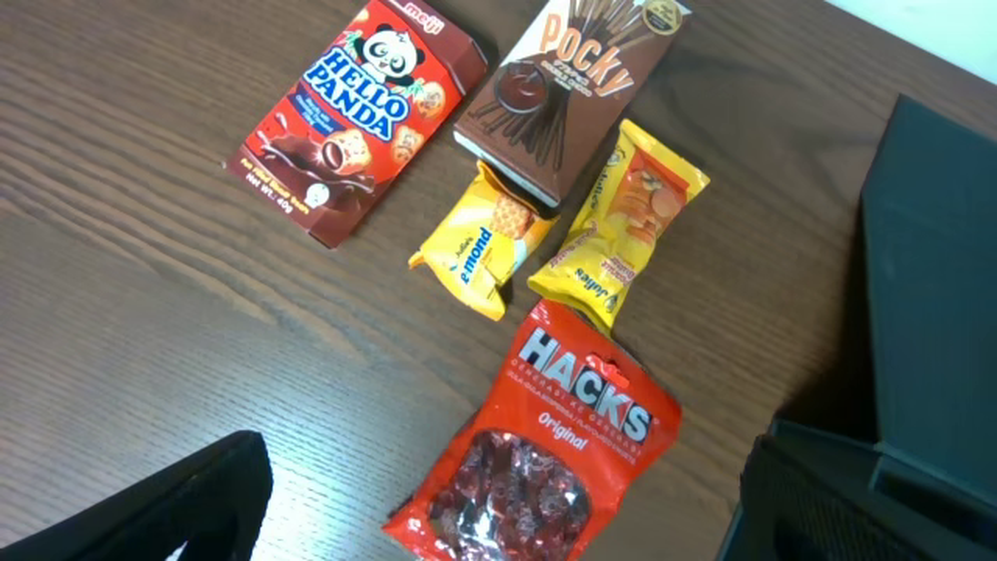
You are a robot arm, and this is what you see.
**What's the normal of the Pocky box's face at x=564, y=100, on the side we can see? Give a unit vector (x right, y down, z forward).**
x=0.06, y=-0.06, z=-1.00

